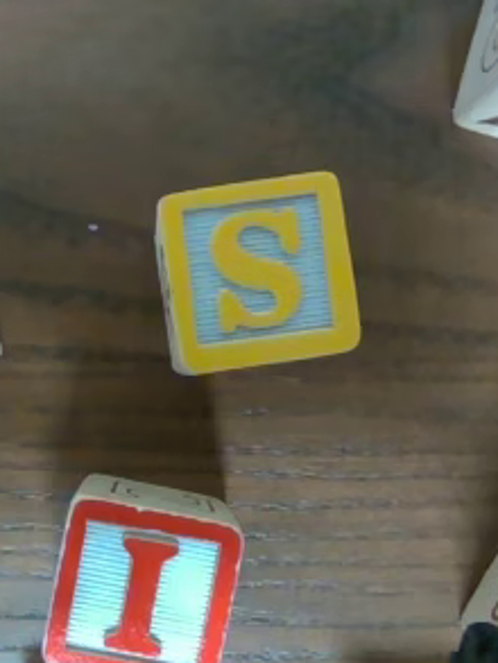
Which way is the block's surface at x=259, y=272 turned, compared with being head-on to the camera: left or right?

right

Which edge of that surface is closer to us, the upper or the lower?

the lower edge

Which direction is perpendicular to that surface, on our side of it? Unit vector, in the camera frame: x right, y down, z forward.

(0.13, -0.07, -0.99)

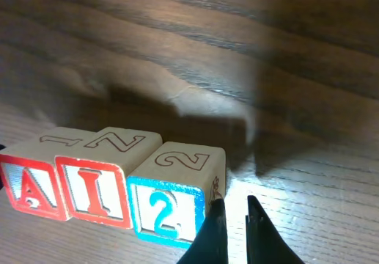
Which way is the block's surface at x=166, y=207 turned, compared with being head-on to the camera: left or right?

left

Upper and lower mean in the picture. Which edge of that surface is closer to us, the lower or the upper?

the upper edge

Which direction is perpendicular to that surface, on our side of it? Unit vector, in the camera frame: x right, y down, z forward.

(-0.35, 0.33, -0.88)

